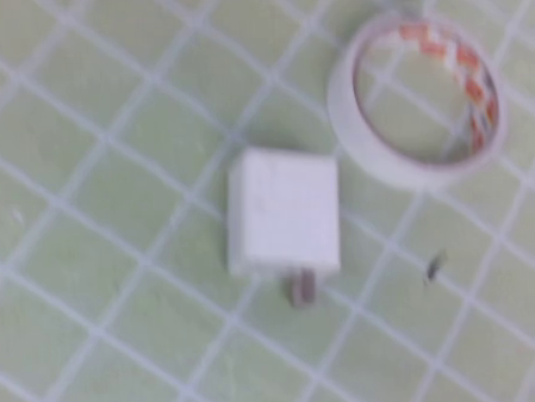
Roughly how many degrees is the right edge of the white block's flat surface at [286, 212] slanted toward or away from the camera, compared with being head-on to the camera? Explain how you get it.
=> Normal (right, down, forward): (0.39, -0.33, -0.86)
Result: Away by 26°
